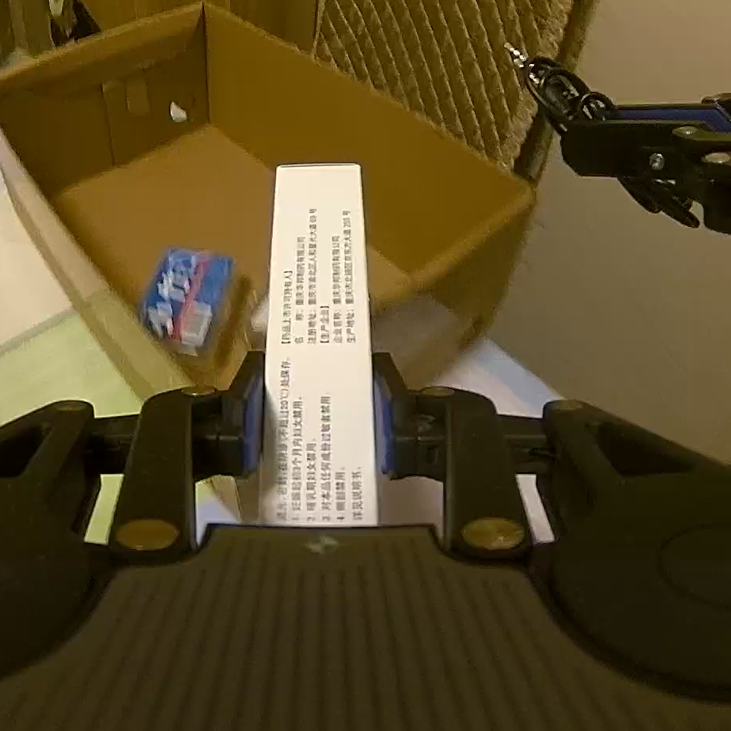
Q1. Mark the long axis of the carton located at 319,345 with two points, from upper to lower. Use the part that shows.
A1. 320,162 and 318,527

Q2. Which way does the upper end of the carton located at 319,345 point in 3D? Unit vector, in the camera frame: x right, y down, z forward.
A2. x=-0.03, y=-0.92, z=0.39

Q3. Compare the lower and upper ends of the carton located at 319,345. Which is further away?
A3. the upper end

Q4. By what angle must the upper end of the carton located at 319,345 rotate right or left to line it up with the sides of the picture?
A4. 0 deg

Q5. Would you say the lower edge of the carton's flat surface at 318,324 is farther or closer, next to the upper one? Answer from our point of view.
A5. closer

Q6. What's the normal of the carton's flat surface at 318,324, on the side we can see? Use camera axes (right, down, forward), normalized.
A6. x=0.02, y=-0.39, z=-0.92

